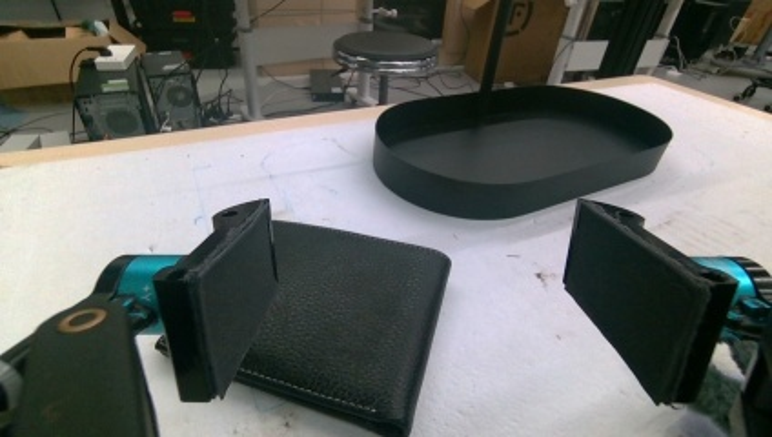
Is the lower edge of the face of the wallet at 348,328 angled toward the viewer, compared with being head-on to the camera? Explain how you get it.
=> Normal (right, down, forward): x=0.03, y=-0.80, z=-0.59
Result: yep
